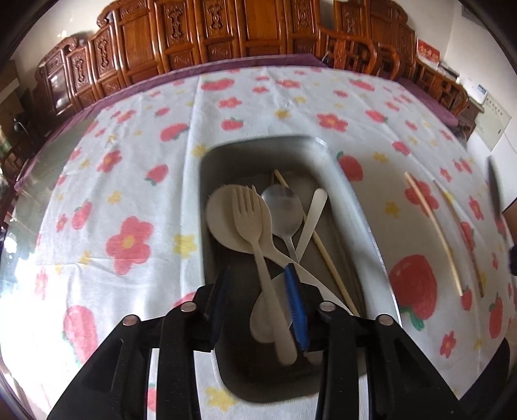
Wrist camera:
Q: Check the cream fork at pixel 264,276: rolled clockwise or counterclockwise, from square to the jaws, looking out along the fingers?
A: Counterclockwise.
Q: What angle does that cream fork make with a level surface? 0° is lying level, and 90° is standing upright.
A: 3 deg.
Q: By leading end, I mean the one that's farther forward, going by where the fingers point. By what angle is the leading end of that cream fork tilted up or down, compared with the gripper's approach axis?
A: 48 deg up.
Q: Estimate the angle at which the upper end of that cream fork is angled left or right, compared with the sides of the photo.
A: 16 deg left.
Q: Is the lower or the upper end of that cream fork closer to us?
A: The lower end.
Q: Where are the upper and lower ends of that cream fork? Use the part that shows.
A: 238,186 and 291,364
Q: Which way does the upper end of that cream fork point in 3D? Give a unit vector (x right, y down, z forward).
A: (-0.27, -0.84, 0.47)
